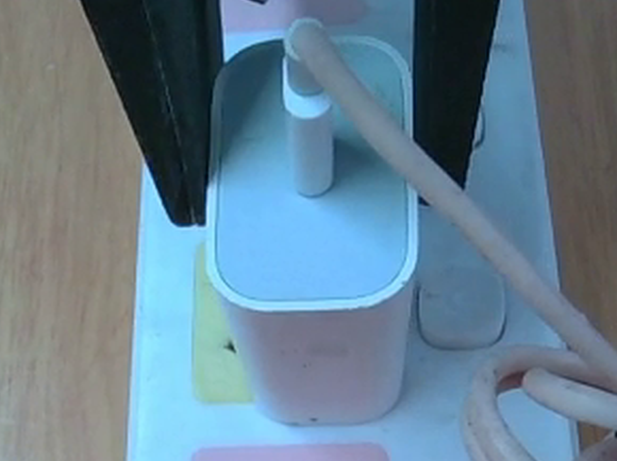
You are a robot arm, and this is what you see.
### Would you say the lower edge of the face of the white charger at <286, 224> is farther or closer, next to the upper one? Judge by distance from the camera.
closer

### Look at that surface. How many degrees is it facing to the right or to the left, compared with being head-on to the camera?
left by 7 deg

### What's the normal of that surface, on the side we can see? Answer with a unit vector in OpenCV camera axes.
[-0.08, -0.55, -0.83]

